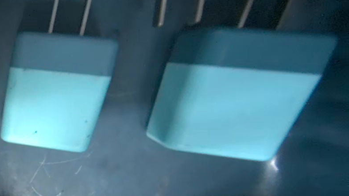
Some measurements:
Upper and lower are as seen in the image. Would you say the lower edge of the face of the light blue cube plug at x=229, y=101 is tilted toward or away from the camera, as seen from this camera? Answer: Away
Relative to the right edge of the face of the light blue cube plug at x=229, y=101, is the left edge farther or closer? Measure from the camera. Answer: Closer
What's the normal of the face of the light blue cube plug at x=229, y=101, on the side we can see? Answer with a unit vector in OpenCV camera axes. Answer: x=0.35, y=0.20, z=-0.91
